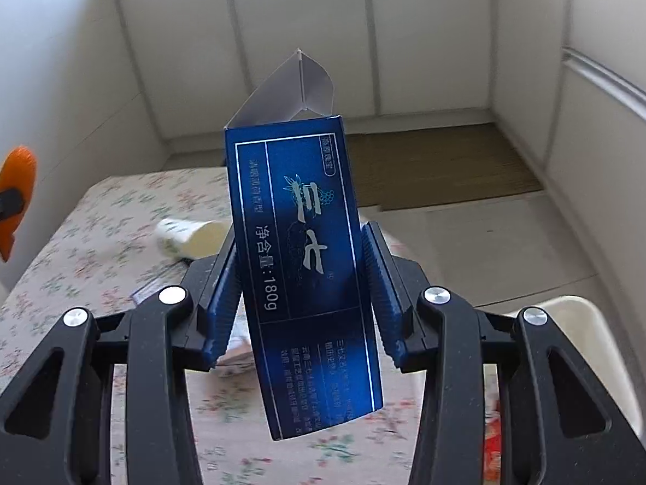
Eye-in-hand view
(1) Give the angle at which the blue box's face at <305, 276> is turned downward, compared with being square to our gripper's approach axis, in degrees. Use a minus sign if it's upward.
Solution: -34
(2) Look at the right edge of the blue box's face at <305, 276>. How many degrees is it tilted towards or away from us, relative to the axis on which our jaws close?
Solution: Away by 8 degrees
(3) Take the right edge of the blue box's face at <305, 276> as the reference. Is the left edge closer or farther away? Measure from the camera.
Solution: Closer
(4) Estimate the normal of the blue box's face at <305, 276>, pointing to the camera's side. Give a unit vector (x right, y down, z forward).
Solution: [0.19, -0.06, -0.98]
